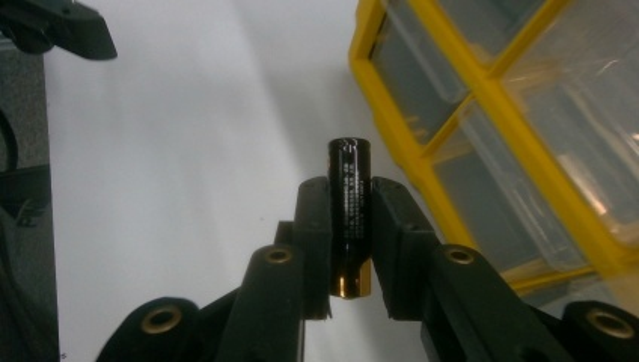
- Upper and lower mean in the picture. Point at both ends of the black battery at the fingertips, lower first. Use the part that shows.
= (351, 298) and (350, 137)
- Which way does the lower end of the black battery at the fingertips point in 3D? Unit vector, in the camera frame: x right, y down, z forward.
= (0.01, 1.00, 0.00)
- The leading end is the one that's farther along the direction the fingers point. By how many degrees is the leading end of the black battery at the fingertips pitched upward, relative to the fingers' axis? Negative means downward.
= 73
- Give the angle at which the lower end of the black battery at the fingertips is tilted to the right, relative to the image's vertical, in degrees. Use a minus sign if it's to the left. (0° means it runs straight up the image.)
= 0
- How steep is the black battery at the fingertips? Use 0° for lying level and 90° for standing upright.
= 26°.
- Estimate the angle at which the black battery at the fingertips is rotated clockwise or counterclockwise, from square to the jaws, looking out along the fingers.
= Counterclockwise by 1°.
